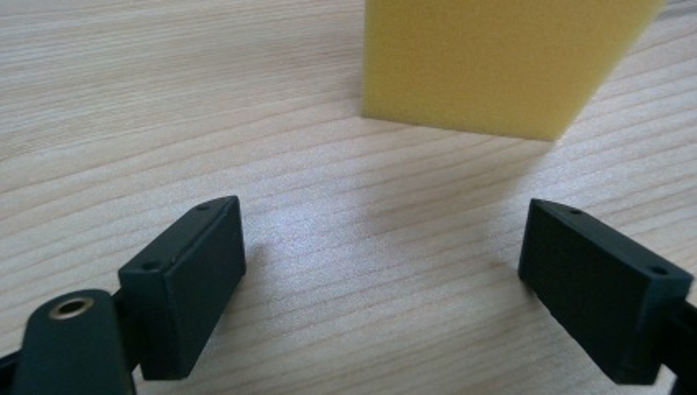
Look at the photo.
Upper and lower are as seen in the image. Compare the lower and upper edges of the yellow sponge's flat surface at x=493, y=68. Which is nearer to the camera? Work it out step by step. Normal (right, down, forward): [-0.16, 0.86, -0.48]
Result: upper
